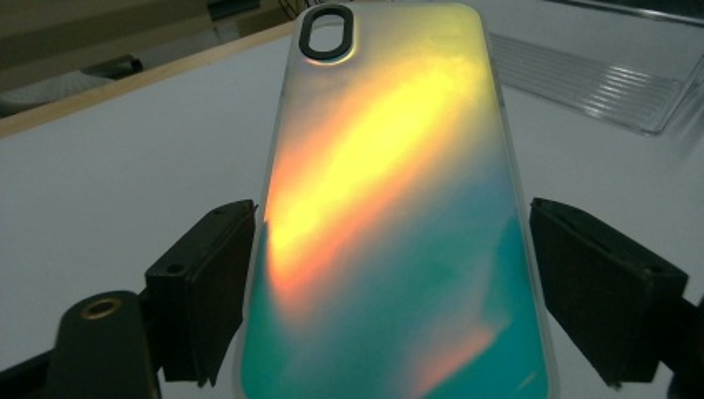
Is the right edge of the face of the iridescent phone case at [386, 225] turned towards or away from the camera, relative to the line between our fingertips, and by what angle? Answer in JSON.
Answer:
{"direction": "towards", "degrees": 1}
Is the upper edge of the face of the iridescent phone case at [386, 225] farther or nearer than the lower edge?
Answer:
farther
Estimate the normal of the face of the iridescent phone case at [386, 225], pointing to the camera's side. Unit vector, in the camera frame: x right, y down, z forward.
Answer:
[-0.02, -0.46, -0.89]
